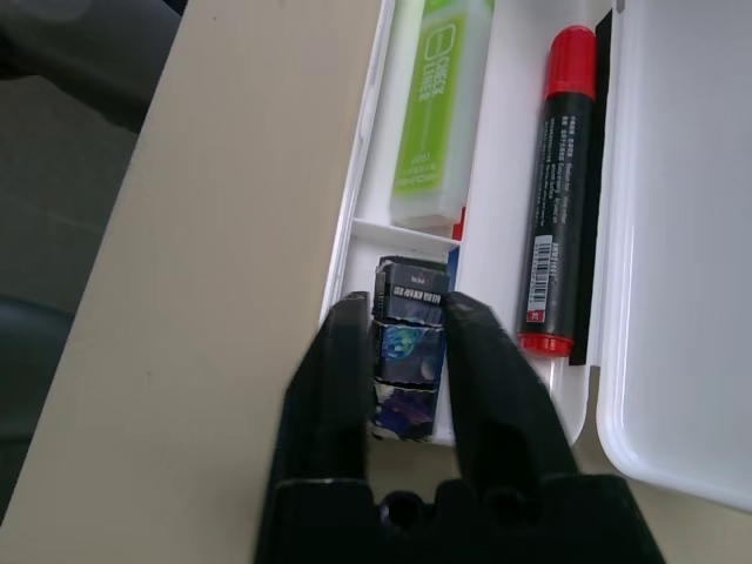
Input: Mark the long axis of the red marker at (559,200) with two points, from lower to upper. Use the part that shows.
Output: (545,356) and (574,26)
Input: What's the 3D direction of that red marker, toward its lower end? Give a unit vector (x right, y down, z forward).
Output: (-0.17, 0.96, -0.21)
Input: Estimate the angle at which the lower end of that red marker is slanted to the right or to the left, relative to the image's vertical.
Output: left by 5°
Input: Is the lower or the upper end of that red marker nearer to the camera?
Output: lower
